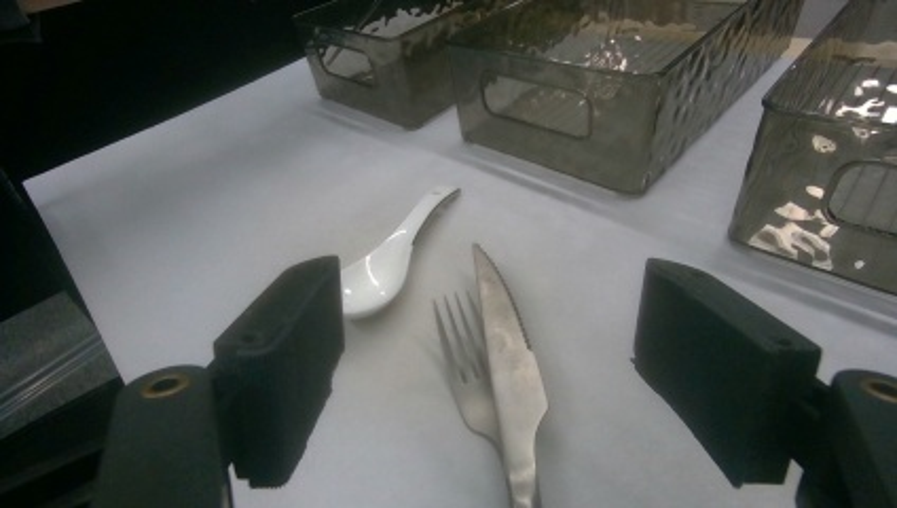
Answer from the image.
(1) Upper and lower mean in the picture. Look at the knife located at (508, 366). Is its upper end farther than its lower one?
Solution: Yep.
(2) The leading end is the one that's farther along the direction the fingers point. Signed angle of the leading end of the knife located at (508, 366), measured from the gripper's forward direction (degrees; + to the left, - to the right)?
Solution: 4
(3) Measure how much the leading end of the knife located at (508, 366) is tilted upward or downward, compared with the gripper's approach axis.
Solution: Up by 25°.
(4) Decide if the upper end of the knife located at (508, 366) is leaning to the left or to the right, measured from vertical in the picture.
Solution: Left.
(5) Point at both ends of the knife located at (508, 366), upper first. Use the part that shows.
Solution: (485, 242) and (534, 507)
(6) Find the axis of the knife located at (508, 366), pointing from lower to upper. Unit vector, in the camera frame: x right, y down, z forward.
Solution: x=-0.06, y=-0.67, z=0.74
